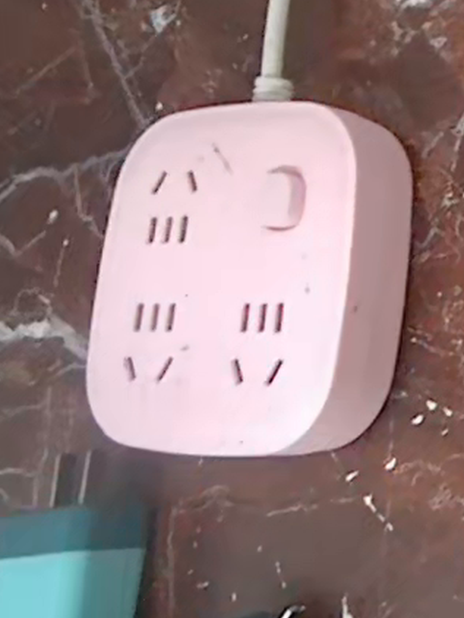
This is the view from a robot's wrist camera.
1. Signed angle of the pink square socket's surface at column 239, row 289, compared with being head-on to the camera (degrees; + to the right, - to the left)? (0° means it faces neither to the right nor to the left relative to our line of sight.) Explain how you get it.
Normal (right, down, forward): x=-0.72, y=-0.09, z=-0.69
Result: -46
